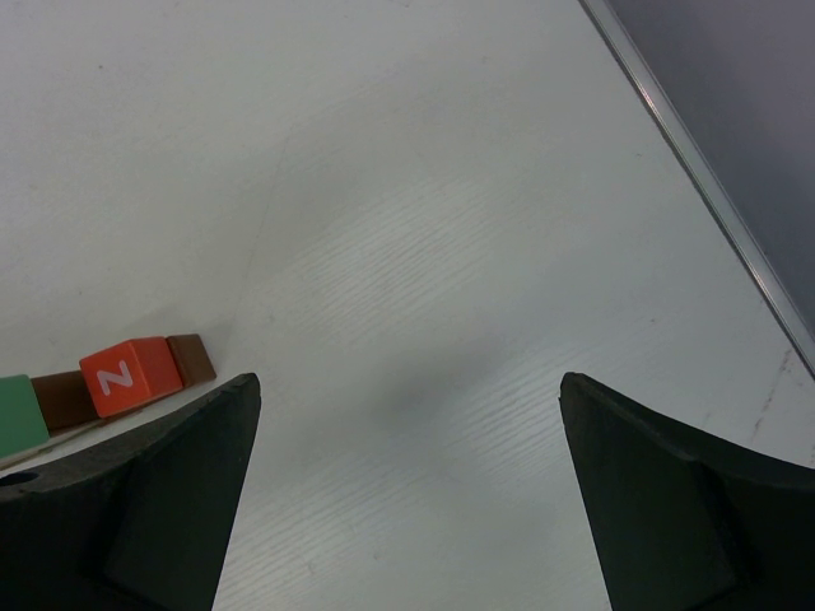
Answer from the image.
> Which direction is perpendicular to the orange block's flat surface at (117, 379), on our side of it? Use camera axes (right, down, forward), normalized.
(-0.03, 0.01, -1.00)
